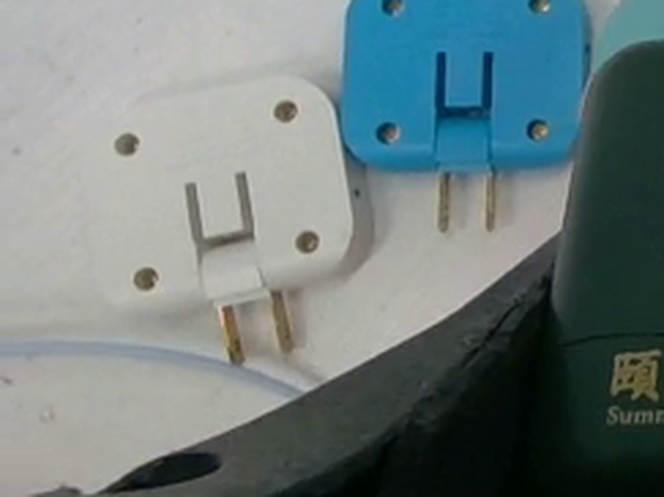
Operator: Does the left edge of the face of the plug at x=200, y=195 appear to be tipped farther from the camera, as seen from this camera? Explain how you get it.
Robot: Normal (right, down, forward): (-0.34, -0.02, -0.94)
Result: Yes
